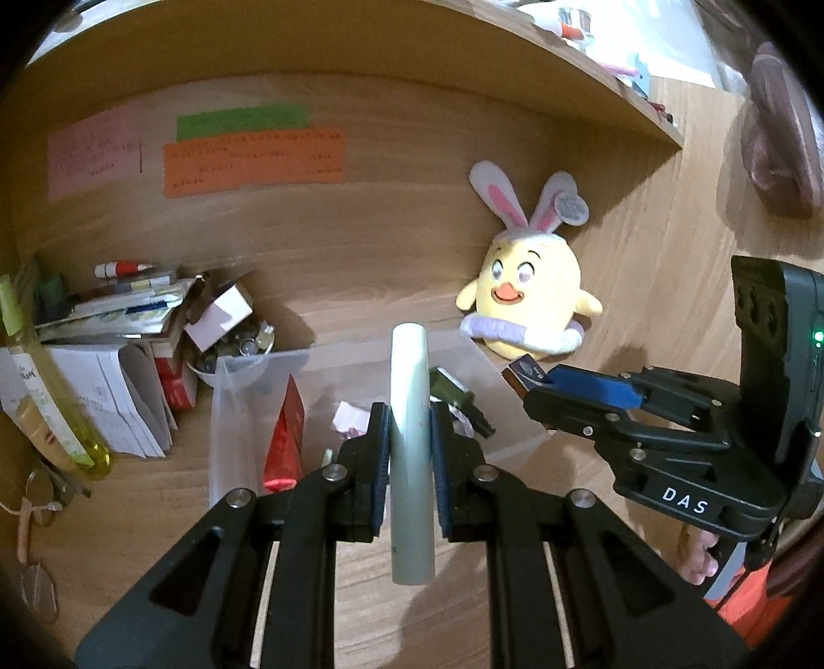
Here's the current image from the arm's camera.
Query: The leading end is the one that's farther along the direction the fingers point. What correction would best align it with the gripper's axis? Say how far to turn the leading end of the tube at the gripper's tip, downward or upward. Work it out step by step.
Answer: Ends: upper x=407, y=323; lower x=415, y=584
Axis, lower to upper (right, down, forward): [-0.03, -0.84, 0.53]
Fingers: [-0.01, -0.27, 0.96]
Result: turn it 42° down
